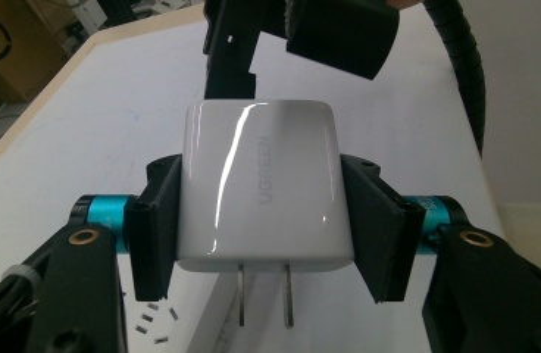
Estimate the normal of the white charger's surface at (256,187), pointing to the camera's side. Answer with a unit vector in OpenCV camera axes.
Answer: (0.07, -0.42, -0.91)
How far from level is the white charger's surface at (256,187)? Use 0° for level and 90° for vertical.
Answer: 22 degrees
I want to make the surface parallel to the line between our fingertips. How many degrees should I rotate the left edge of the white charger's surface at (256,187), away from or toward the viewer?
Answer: Turn it 2 degrees toward the viewer
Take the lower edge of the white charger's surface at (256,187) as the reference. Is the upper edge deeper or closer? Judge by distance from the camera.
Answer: Deeper
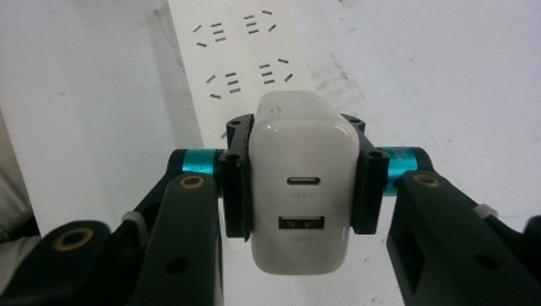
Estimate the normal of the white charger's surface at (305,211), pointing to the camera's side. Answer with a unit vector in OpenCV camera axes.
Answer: (0.00, 0.33, -0.94)
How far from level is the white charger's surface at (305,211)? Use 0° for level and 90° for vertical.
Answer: 31 degrees
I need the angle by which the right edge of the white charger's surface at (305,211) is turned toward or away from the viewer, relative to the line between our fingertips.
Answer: 0 degrees
